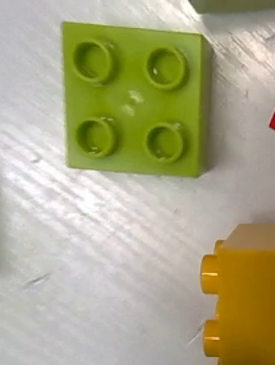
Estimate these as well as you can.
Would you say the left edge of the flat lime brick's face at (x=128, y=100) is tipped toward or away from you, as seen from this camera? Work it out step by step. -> Normal (right, down, forward): [-0.24, 0.08, -0.97]
Result: away
